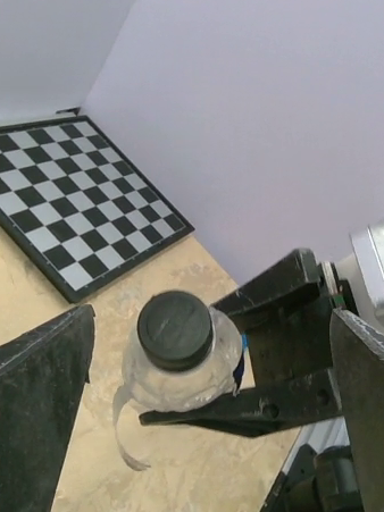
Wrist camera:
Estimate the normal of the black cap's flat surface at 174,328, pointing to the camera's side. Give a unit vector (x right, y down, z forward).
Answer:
(0.09, -0.32, -0.94)
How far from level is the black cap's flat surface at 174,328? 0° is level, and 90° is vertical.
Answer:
32 degrees
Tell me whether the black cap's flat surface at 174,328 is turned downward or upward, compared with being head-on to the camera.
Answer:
upward
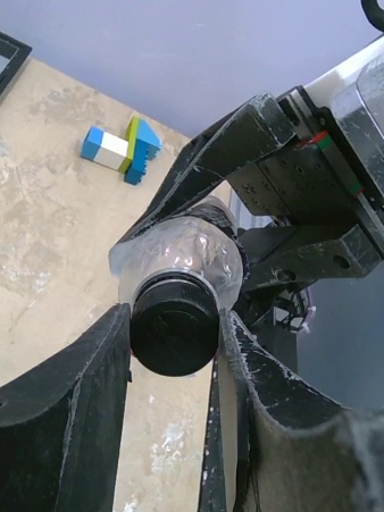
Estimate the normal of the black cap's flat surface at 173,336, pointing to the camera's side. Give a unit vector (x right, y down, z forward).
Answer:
(-0.04, 0.25, -0.97)
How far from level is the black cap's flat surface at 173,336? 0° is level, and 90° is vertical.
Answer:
56 degrees
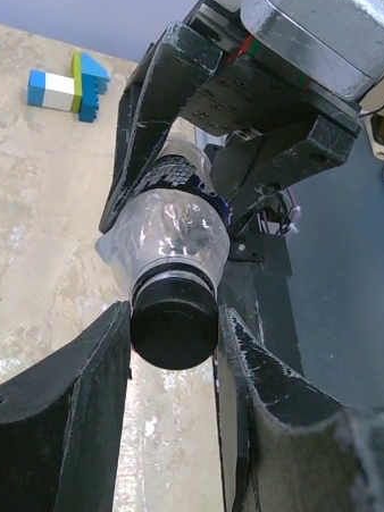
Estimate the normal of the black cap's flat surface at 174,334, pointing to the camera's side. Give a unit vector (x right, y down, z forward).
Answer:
(-0.03, 0.37, -0.93)
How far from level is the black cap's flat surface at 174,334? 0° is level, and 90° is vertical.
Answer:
57 degrees
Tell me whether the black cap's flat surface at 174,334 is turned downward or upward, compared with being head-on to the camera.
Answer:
downward
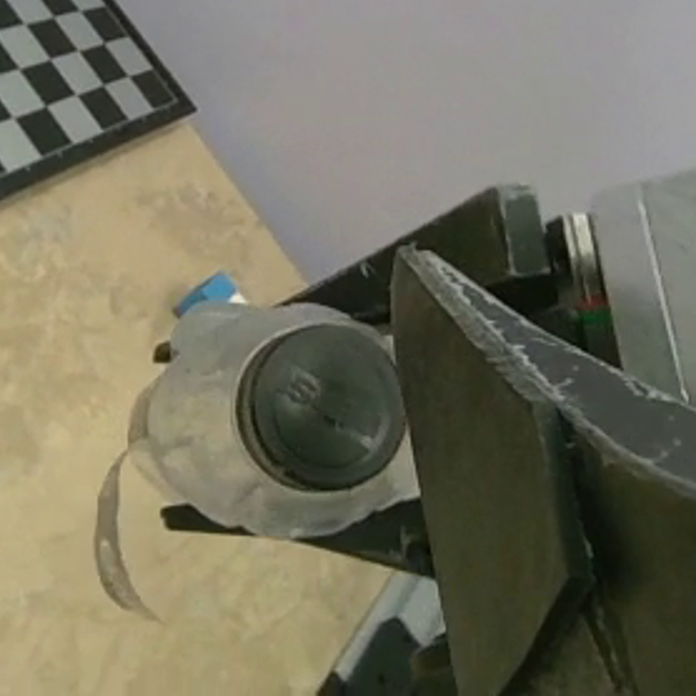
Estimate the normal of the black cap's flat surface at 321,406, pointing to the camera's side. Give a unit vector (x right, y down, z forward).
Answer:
(0.18, -0.06, -0.98)
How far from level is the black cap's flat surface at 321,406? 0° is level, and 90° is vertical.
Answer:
44 degrees
